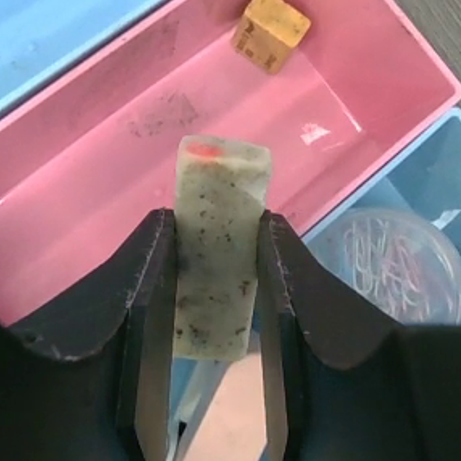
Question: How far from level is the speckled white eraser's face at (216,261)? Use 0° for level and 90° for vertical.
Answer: 36 degrees

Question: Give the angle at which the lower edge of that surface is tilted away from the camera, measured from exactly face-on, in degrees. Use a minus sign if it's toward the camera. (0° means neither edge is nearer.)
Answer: 35

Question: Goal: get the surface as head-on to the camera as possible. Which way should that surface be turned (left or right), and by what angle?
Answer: 0 degrees

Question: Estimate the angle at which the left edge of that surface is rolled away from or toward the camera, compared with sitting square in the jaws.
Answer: 1 degree toward the camera

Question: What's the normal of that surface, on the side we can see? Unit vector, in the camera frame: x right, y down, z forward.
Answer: [0.02, 0.53, -0.85]

